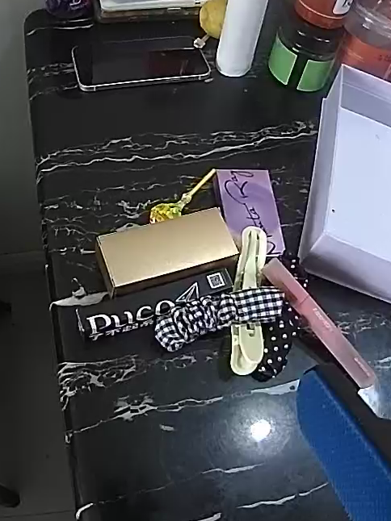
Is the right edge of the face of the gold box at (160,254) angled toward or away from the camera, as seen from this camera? away
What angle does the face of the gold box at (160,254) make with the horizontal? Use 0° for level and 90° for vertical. 1°
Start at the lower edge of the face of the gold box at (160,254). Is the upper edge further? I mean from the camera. yes
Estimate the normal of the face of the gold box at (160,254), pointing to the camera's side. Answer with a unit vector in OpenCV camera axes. [0.19, -0.45, -0.87]
